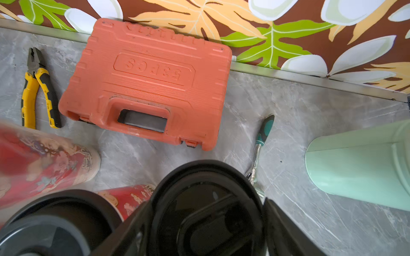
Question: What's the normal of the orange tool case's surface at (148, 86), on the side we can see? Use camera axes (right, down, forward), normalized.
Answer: x=0.05, y=-0.23, z=-0.97

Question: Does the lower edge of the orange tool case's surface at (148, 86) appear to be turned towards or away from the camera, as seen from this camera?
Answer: Towards

